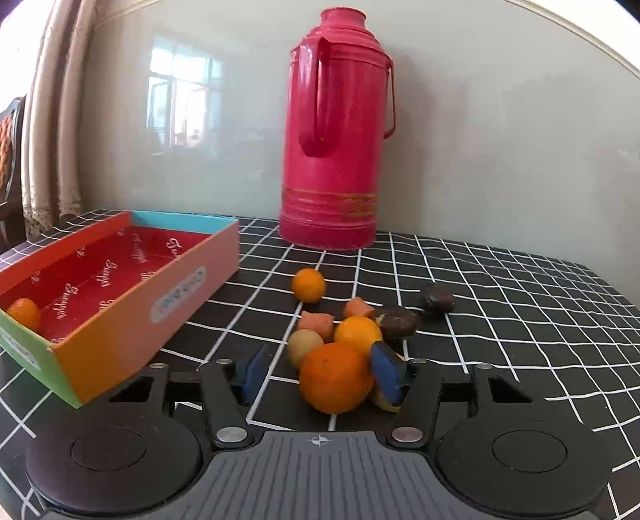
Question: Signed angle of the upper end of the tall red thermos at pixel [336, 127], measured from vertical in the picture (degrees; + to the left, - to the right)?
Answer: -3

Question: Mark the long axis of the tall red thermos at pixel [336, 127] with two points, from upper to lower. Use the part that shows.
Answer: [342, 7] and [329, 250]

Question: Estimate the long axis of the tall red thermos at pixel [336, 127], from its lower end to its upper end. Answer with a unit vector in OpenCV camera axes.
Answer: x=0.04, y=-0.90, z=-0.43

